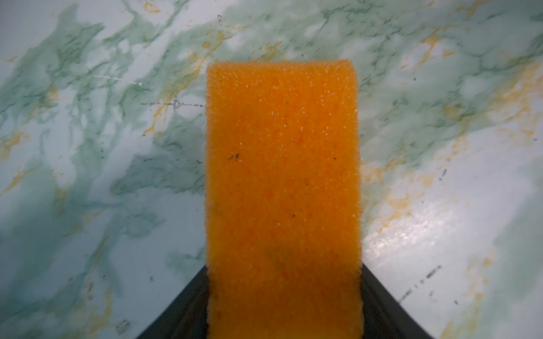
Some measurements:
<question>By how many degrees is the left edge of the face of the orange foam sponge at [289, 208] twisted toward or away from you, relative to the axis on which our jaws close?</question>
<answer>2° away.</answer>
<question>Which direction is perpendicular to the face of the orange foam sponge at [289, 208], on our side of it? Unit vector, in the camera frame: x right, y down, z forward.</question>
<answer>[-0.08, -0.01, -1.00]</answer>
